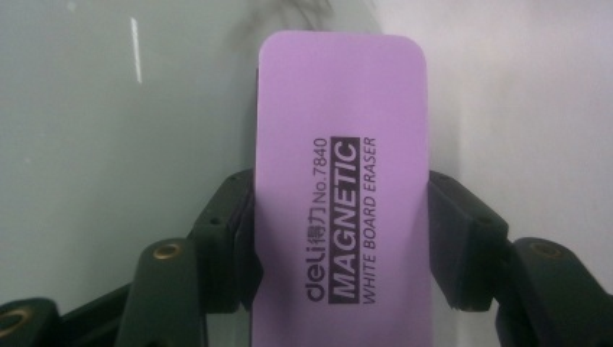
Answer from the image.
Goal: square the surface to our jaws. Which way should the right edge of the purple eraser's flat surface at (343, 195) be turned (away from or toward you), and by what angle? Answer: Turn it 2 degrees toward me.
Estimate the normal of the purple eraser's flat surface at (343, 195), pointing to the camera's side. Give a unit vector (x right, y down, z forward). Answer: (0.04, -0.12, -0.99)
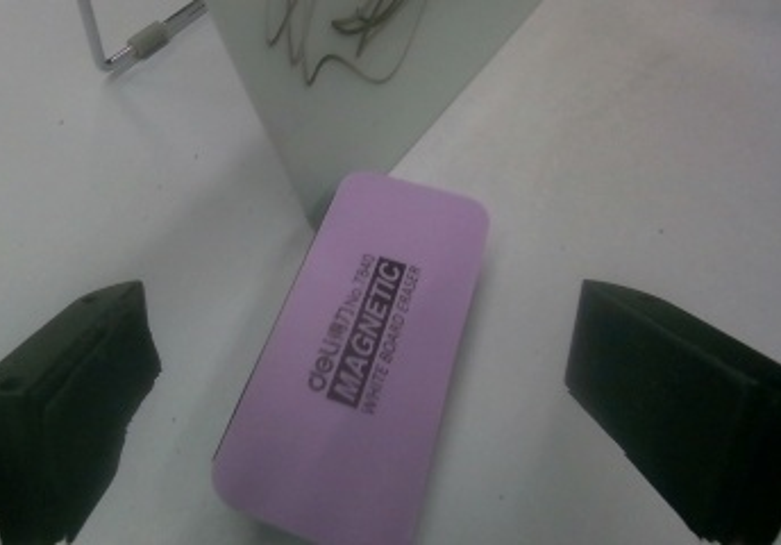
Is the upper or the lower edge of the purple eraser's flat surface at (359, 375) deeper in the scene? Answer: The upper edge.
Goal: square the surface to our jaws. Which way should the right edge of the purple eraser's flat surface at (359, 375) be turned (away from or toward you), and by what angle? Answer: Turn it 1 degree away from me.
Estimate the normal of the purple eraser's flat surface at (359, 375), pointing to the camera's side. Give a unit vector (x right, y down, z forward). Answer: (0.12, -0.49, -0.87)
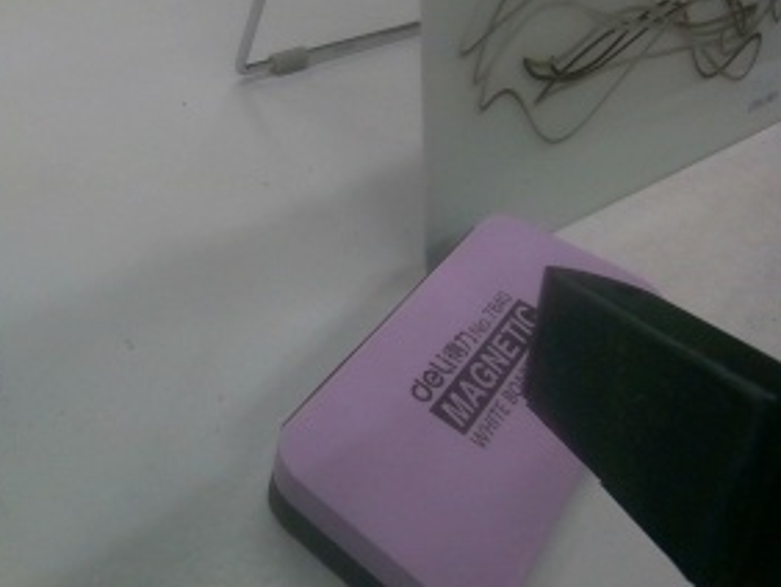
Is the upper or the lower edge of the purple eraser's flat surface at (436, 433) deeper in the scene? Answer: The upper edge.
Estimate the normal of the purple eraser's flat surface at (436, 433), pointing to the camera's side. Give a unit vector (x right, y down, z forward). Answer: (0.25, -0.65, -0.72)
